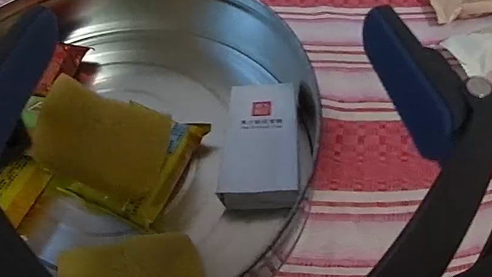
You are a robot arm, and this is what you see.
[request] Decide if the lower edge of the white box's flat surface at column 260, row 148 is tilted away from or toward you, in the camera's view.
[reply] Toward
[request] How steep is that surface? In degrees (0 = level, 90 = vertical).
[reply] 4°
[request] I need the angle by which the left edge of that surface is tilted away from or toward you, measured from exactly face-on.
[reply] Away by 9°
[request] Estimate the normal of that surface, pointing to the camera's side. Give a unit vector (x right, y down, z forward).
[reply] [-0.16, -0.51, -0.84]
